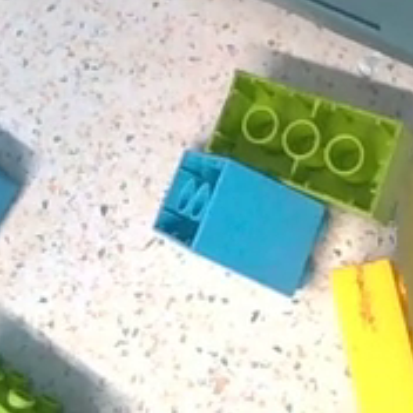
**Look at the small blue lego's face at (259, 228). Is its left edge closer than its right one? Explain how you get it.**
Normal (right, down, forward): (0.31, 0.16, -0.94)
Result: Yes.

